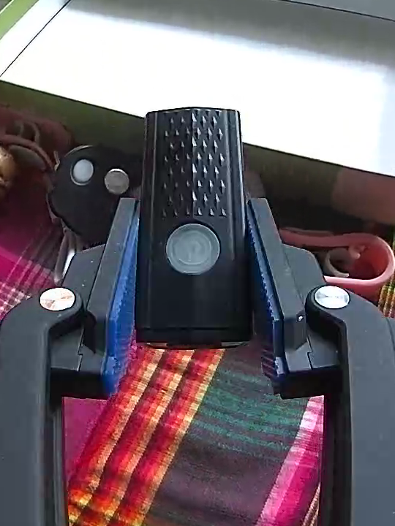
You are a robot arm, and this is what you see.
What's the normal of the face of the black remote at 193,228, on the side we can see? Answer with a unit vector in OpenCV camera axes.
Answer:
x=-0.03, y=-0.22, z=-0.97
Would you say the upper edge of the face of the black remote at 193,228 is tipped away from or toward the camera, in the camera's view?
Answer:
away
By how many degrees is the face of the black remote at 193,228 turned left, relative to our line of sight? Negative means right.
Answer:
2
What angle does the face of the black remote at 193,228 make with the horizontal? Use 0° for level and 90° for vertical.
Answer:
10°
